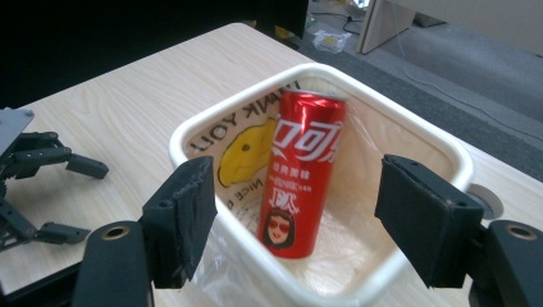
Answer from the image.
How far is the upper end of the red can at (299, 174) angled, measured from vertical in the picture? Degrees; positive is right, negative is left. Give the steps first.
Ends: upper (316, 93); lower (280, 257)
Result: 12
